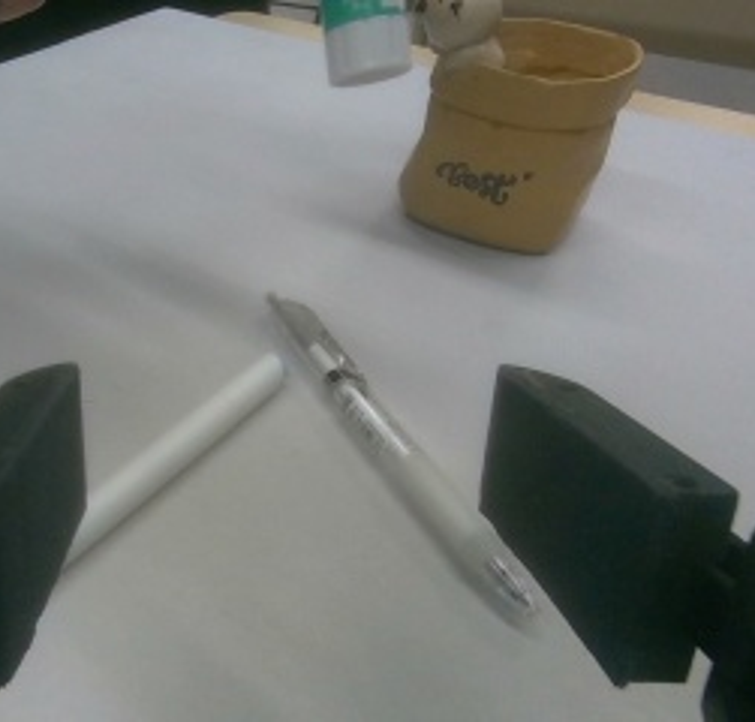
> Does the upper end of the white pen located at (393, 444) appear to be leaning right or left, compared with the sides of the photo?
left
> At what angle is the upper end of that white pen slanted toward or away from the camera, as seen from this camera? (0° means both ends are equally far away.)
away by 29°
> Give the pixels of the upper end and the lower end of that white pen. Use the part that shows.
(274, 292) and (529, 619)
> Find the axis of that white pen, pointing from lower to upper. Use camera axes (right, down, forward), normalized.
x=-0.54, y=-0.65, z=0.54
